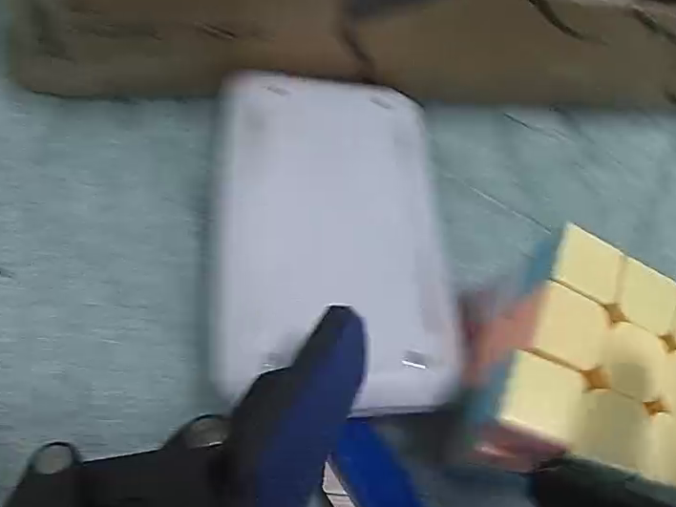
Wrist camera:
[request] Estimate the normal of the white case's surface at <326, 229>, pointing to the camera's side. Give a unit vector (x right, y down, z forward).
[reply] (0.07, -0.36, -0.93)
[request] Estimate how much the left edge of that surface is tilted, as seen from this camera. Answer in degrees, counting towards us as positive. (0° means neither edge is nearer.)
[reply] 3
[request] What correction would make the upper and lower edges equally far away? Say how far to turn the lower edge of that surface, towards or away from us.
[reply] Turn it away from us by 23°
